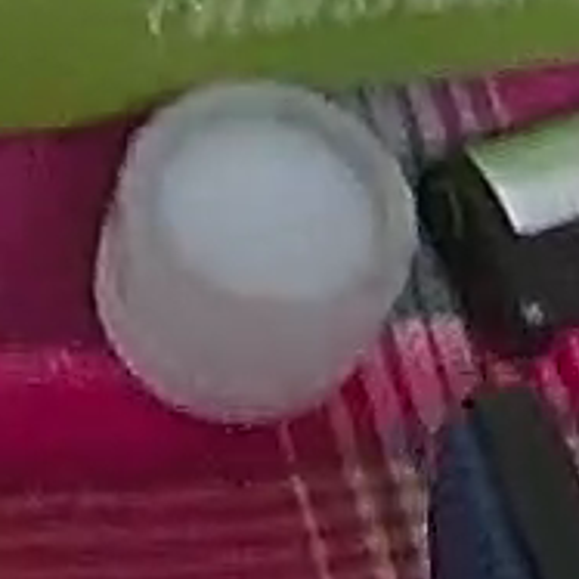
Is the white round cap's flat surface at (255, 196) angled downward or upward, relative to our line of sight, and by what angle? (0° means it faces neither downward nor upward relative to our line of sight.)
30° up
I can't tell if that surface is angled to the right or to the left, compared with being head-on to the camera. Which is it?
right
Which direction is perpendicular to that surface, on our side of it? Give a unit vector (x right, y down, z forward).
[0.22, -0.45, -0.87]
